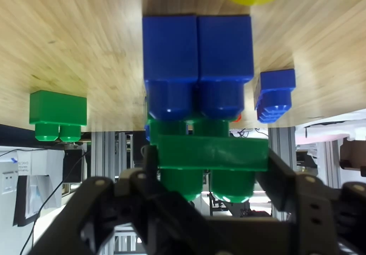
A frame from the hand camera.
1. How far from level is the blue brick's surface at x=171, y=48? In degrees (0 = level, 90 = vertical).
85°.
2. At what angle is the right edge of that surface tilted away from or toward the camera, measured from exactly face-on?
2° away.
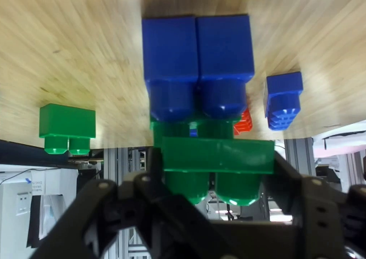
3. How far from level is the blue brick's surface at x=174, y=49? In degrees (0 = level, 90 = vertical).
88°.
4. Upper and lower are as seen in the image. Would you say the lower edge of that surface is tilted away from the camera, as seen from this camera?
No.
